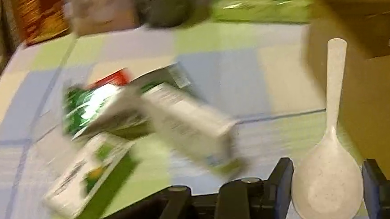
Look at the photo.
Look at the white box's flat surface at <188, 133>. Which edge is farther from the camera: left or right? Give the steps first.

Normal (right, down, forward): (-0.68, 0.47, -0.56)
Result: The left edge.

